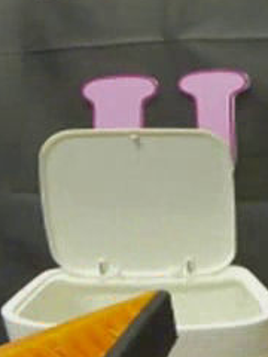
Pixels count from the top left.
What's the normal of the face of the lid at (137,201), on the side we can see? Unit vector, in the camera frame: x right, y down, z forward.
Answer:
x=-0.08, y=0.13, z=-0.99
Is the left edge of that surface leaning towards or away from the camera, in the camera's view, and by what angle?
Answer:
away by 4 degrees
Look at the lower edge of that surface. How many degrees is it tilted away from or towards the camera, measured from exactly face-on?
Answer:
away by 11 degrees
